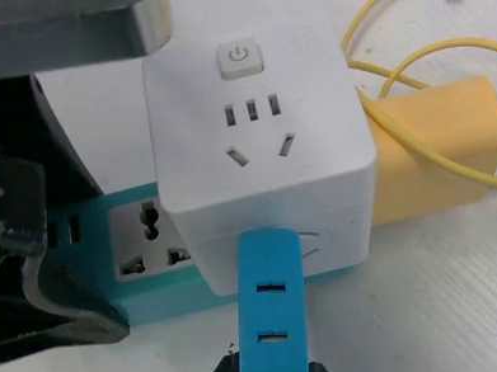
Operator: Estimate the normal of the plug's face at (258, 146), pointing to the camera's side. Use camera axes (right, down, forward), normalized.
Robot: [-0.18, -0.49, -0.86]
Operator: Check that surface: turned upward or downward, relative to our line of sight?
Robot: upward
